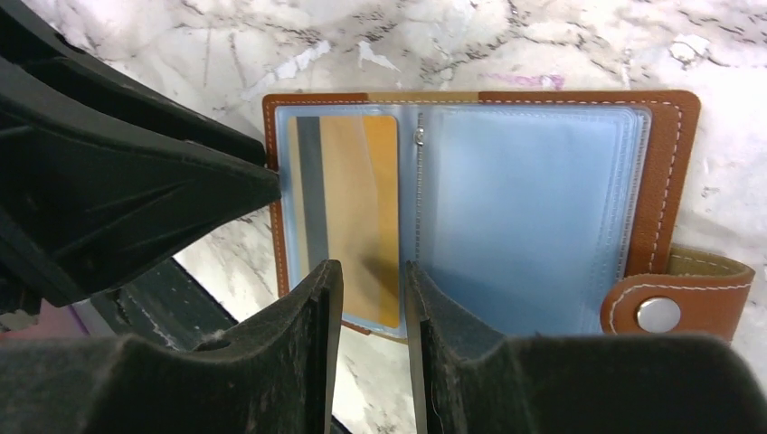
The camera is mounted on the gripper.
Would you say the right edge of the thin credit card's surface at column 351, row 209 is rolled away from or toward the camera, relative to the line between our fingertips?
Toward the camera.
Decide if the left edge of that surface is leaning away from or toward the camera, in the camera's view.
Away from the camera.
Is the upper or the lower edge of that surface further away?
The lower edge.
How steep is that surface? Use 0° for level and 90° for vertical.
0 degrees.
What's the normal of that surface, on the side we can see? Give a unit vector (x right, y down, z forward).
[-0.53, 0.24, -0.82]
